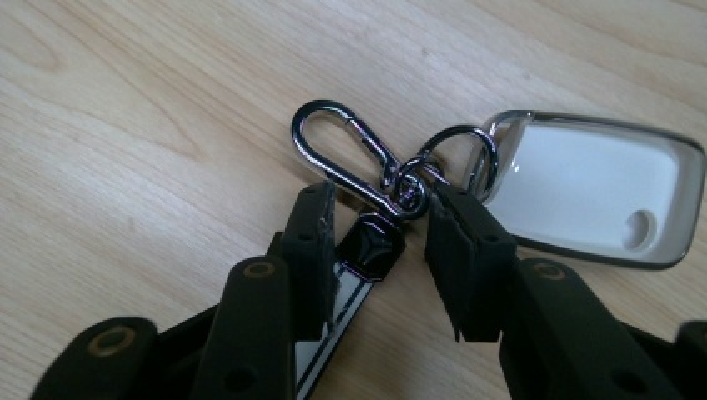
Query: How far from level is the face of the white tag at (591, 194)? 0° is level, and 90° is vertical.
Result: 3 degrees
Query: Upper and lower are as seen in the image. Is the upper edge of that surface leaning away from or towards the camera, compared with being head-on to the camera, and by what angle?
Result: towards by 6 degrees
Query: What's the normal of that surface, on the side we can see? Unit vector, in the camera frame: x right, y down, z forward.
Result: [0.01, 0.10, -0.99]
